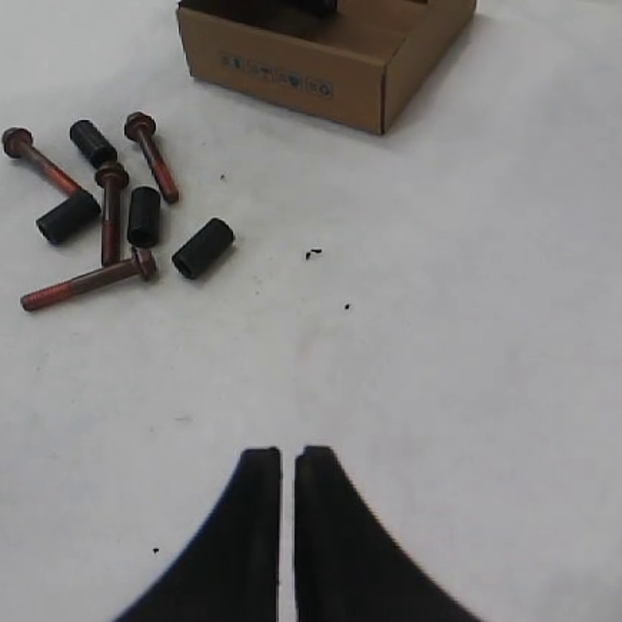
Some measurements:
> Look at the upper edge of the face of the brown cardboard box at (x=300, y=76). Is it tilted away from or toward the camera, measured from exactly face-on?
Toward.
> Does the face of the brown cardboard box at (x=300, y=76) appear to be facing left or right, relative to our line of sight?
Left.
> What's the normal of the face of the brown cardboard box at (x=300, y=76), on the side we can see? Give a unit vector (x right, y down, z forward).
x=-0.49, y=0.69, z=-0.54
